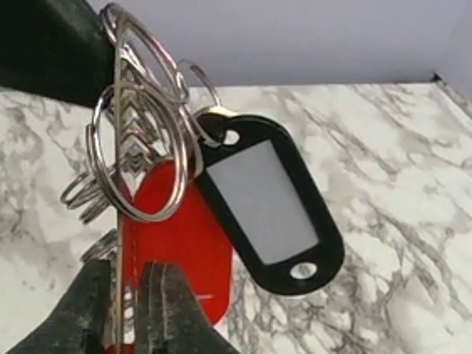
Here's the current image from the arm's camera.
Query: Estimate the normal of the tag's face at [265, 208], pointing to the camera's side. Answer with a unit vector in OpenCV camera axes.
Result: (0.37, 0.11, -0.92)
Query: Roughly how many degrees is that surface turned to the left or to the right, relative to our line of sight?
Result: Right by 24°
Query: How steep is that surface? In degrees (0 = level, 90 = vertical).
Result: 57°
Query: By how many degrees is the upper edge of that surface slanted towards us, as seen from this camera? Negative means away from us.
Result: 10
